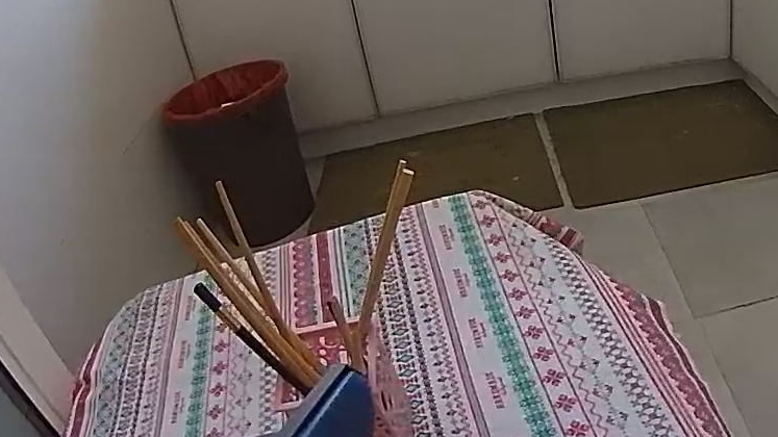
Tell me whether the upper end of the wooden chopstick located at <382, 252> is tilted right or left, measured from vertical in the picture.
Right
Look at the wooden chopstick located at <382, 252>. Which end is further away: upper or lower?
Lower
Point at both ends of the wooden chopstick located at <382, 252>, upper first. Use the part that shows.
<408, 161> and <359, 343>
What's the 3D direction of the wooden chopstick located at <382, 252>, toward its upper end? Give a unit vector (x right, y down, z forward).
x=0.26, y=-0.90, z=-0.35
